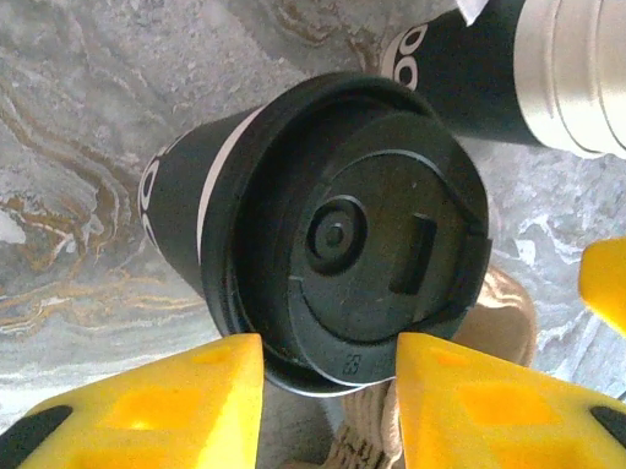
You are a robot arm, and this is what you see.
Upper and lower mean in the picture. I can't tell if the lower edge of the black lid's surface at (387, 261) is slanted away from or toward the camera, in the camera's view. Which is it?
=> away
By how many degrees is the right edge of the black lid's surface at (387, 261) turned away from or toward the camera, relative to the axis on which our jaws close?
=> 40 degrees away
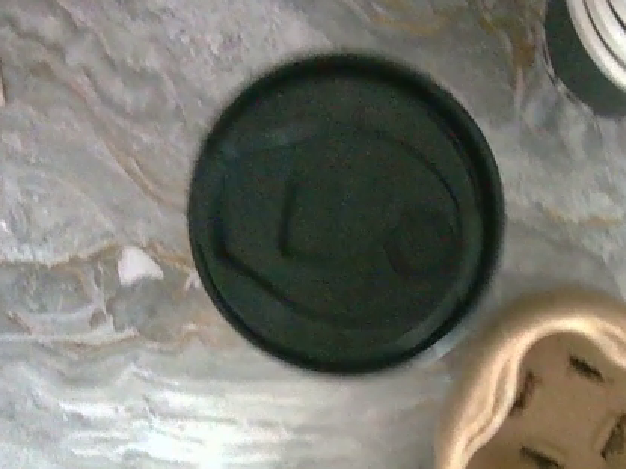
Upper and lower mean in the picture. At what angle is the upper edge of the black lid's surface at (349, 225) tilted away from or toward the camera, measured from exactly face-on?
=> 1 degree toward
